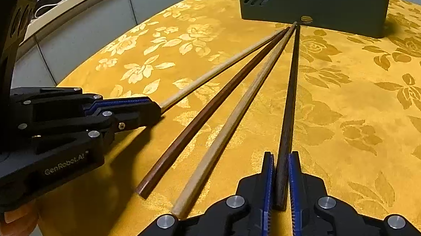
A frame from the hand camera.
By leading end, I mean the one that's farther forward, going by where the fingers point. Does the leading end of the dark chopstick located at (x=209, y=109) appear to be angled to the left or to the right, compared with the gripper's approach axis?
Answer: to the right
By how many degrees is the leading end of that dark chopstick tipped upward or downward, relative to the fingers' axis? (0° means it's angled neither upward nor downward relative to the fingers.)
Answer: upward by 27°
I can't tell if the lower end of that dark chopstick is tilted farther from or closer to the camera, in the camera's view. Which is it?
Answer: closer to the camera
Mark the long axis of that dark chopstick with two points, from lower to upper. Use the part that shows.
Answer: (x=139, y=195) and (x=288, y=28)
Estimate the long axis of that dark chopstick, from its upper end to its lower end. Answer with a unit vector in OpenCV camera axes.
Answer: (-0.57, 0.65, -0.50)
